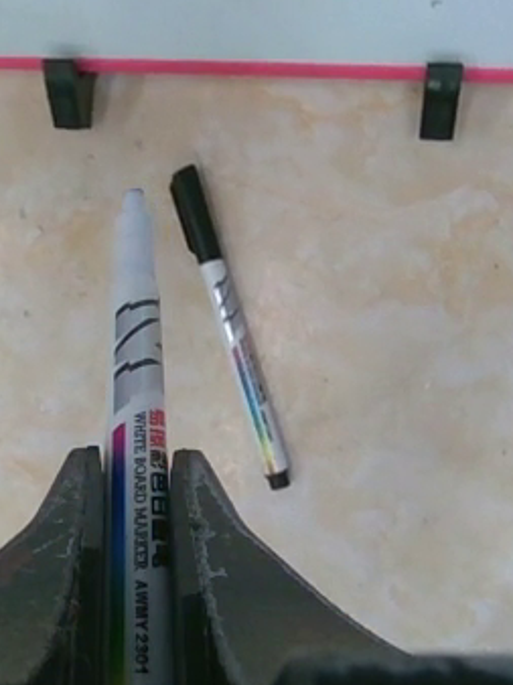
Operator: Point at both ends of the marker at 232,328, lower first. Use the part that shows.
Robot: 285,487 and 179,169
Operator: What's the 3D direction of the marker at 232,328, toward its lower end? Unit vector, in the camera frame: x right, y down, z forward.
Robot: x=0.31, y=0.95, z=0.00
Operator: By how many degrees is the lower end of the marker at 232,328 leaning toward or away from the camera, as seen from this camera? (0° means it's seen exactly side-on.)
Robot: 1 degree toward
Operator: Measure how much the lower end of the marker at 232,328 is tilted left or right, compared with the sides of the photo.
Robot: 18 degrees right
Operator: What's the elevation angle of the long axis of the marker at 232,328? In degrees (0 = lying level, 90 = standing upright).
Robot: 0 degrees
